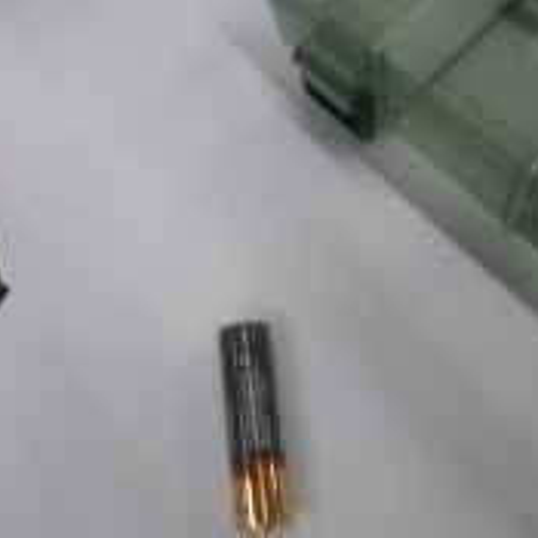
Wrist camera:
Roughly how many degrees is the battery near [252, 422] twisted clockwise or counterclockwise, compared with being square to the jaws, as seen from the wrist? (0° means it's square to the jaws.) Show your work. Ends: upper [242, 323]; lower [263, 531]
Axis, lower to upper (right, down, forward): x=-0.12, y=-0.96, z=0.26
Fingers: x=0.00, y=-0.45, z=0.90
Result: Counterclockwise by 9°.
